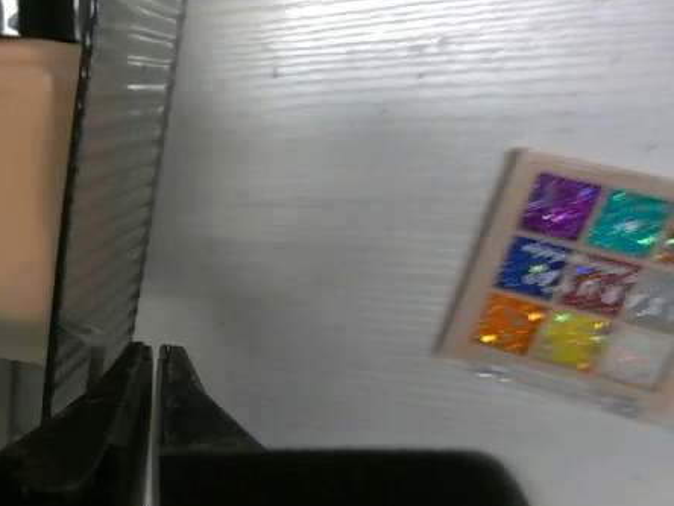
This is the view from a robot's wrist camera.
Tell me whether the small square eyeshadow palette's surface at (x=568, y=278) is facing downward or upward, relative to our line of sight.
Down.

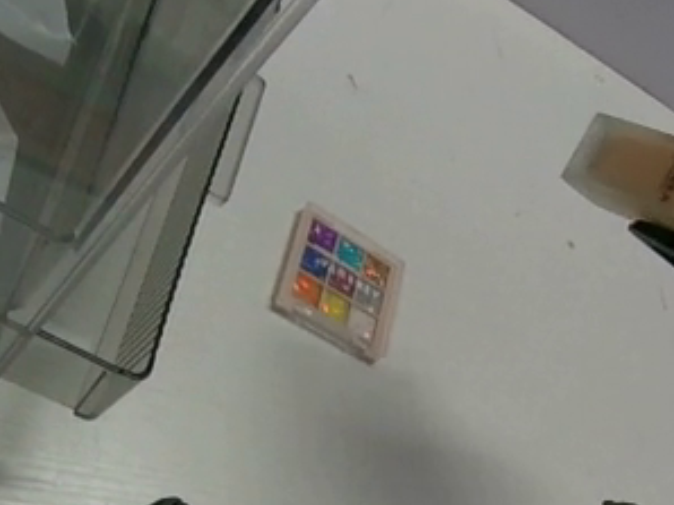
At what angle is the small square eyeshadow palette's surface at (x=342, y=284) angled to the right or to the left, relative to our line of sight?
38 degrees right.

